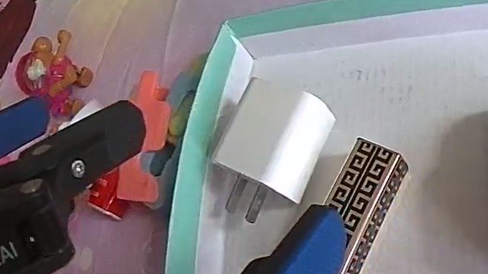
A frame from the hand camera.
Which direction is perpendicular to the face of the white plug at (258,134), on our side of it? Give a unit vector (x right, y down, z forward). [-0.51, -0.42, -0.75]
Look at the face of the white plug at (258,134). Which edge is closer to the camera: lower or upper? The lower edge
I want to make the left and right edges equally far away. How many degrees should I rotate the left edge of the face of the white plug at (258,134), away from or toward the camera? Turn it toward the camera by 33 degrees
